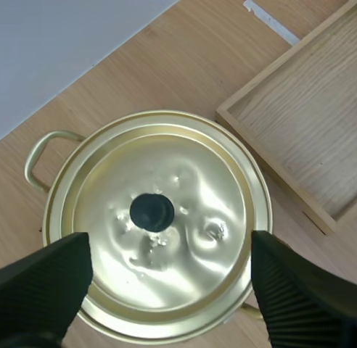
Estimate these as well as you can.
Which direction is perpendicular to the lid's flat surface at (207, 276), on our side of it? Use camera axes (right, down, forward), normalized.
(-0.14, -0.24, -0.96)
